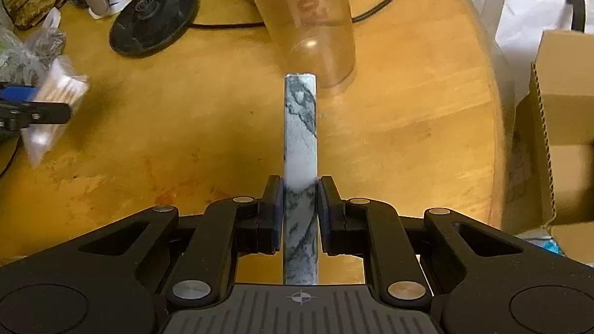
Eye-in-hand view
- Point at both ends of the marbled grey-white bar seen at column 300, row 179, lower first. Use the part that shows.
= column 301, row 285 and column 299, row 73
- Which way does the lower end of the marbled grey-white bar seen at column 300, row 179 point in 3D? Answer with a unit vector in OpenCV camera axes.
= x=0.01, y=0.97, z=-0.26
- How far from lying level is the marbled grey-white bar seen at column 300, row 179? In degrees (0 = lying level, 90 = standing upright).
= 9°
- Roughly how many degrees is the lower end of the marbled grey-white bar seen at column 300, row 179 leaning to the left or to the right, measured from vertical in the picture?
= Right by 1°
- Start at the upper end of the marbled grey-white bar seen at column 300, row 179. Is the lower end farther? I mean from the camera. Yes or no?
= No
